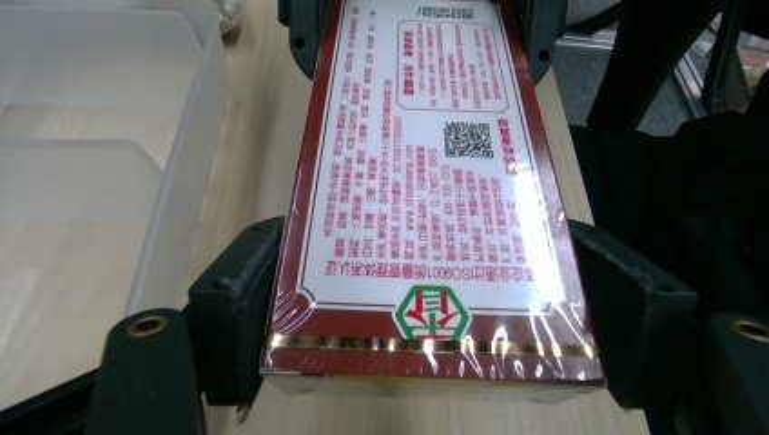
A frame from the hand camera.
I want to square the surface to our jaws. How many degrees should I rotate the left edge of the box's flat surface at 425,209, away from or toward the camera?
turn it away from the camera by 2°

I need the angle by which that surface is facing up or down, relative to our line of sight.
up by 30°

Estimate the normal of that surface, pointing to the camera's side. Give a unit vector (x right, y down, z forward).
(0.03, -0.48, -0.88)

